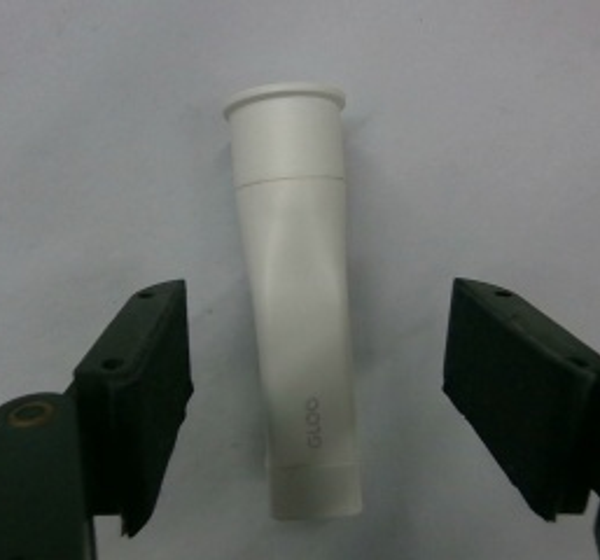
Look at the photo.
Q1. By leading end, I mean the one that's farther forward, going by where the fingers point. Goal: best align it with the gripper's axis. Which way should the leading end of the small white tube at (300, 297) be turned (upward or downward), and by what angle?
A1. turn it down by 74 degrees

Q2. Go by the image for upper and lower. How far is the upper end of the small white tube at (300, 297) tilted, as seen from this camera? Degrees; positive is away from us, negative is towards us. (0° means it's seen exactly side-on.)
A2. -5

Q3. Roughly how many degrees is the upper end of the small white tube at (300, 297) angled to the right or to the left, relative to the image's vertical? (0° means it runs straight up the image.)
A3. left by 5 degrees

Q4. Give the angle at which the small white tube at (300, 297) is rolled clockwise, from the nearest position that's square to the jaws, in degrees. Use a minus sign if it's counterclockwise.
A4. -6

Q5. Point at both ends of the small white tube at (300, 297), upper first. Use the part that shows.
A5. (279, 83) and (320, 518)

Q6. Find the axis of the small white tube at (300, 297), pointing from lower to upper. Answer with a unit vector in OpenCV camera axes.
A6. (-0.09, -1.00, -0.03)

